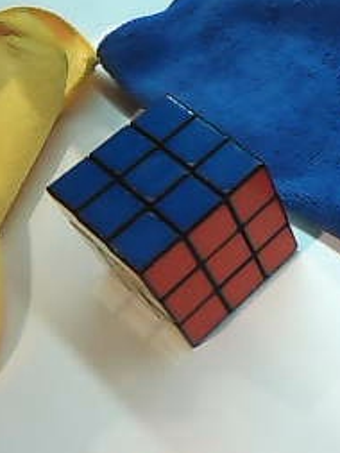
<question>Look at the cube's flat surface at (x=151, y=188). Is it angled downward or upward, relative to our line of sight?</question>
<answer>Up</answer>
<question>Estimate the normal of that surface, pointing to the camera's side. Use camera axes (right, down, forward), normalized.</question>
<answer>x=-0.32, y=-0.55, z=-0.77</answer>
